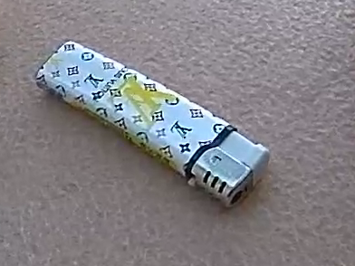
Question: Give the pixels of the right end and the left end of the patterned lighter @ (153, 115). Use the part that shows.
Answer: (255, 186) and (44, 54)

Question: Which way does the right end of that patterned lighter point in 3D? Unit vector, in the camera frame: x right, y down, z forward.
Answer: [0.78, 0.48, -0.42]

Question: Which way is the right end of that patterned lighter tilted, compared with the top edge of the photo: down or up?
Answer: Down.

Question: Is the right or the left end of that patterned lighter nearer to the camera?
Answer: The right end.

